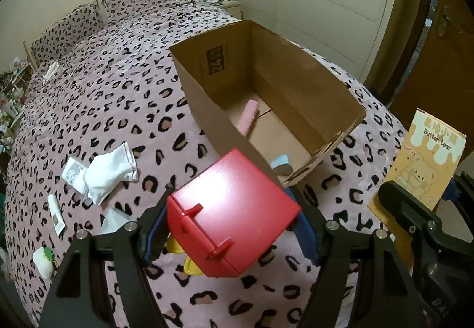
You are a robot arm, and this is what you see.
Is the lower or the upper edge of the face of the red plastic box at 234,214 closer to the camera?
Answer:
the lower edge
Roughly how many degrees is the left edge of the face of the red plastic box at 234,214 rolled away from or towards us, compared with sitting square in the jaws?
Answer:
0 degrees
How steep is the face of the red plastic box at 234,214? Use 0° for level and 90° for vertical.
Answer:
3 degrees
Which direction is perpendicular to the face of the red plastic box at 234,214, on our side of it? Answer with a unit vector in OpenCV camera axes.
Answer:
x=0.03, y=-0.43, z=-0.90
